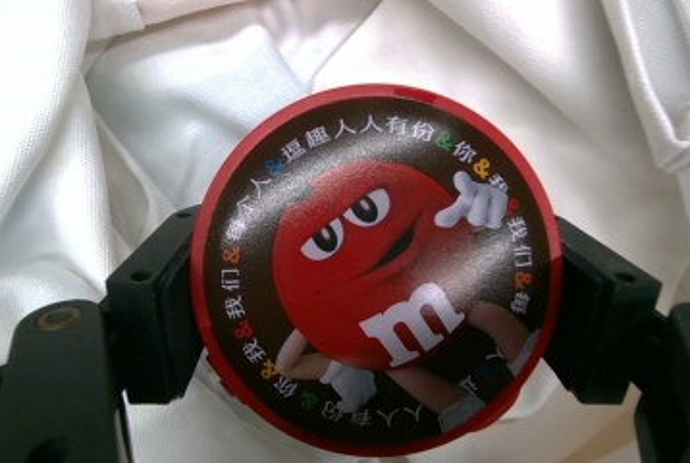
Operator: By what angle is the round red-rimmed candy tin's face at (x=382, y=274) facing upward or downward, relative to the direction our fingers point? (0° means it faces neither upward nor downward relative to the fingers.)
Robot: 17° up.
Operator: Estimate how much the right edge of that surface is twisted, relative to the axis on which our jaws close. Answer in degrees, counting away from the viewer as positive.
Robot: 0
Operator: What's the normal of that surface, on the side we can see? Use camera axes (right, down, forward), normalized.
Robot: [0.03, 0.02, -1.00]
